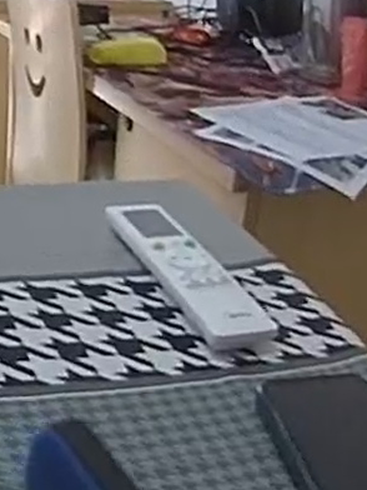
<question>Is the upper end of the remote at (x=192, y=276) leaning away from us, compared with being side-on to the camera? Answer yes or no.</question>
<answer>Yes</answer>
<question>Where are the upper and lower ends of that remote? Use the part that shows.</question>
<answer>(x=116, y=197) and (x=264, y=358)</answer>
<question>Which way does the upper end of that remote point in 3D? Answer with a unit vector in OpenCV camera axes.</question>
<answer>[-0.46, -0.43, 0.78]</answer>
